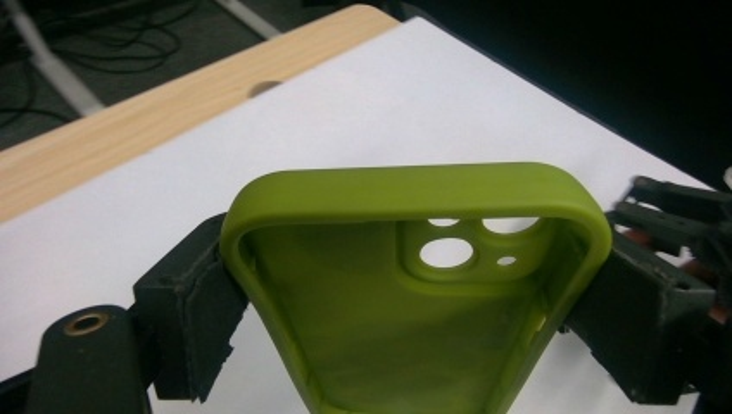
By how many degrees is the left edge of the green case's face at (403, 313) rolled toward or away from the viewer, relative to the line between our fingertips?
1 deg away
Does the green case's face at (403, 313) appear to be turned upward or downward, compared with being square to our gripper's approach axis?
down
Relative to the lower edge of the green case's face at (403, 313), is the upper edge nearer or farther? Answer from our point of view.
nearer
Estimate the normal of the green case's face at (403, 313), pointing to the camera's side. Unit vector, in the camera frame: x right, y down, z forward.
[-0.02, 0.63, -0.78]
